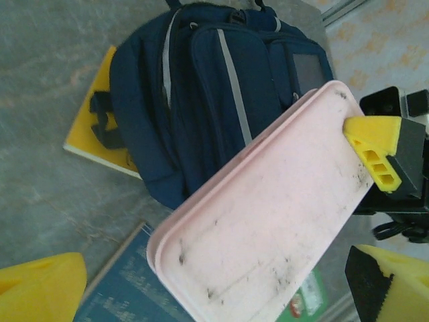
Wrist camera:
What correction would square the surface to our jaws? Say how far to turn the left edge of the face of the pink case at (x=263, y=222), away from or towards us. Turn it 25° away from us
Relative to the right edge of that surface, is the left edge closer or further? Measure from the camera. Closer
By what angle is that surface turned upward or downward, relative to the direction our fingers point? 34° upward
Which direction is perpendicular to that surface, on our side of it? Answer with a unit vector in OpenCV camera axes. x=0.40, y=-0.14, z=-0.90
